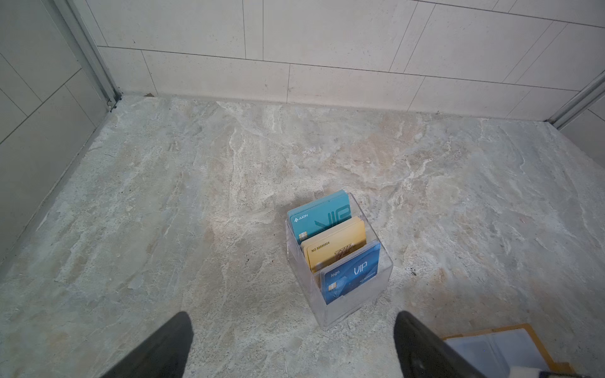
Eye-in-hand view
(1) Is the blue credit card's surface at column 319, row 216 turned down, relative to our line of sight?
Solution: yes
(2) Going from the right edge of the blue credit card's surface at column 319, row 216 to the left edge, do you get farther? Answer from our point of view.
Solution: no
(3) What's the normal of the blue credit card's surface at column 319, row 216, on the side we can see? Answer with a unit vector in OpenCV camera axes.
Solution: (0.47, 0.11, -0.88)
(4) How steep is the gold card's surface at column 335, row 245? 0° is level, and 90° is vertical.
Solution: 50 degrees
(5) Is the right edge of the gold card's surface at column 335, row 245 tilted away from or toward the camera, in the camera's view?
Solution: away
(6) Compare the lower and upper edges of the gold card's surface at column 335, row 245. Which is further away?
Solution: lower
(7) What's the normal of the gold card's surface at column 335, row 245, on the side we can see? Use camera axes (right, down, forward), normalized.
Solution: (0.47, 0.15, -0.87)
